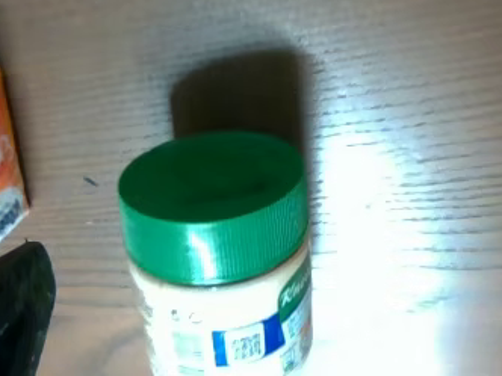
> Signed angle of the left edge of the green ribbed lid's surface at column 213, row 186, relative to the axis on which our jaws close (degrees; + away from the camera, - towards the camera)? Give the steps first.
Normal (right, down, forward): (-0.08, -0.81, -0.58)
Line between the fingertips: (1.00, 0.01, -0.07)
Result: 3
